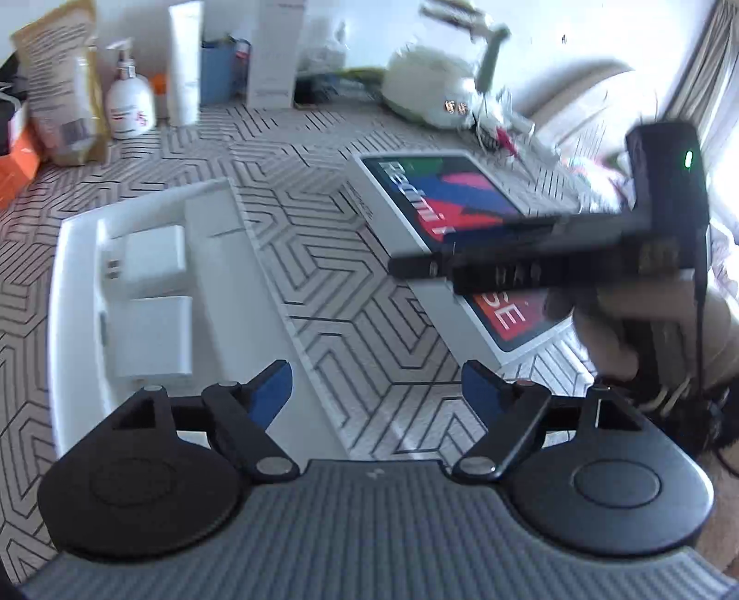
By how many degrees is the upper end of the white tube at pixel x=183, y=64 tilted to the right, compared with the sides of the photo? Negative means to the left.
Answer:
1
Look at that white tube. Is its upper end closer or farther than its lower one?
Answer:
closer
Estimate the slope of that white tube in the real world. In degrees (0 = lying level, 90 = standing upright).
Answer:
89 degrees
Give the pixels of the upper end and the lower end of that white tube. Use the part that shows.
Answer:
x=186, y=2 and x=184, y=127
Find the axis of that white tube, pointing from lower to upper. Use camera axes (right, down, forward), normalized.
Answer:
x=0.22, y=-0.59, z=-0.78
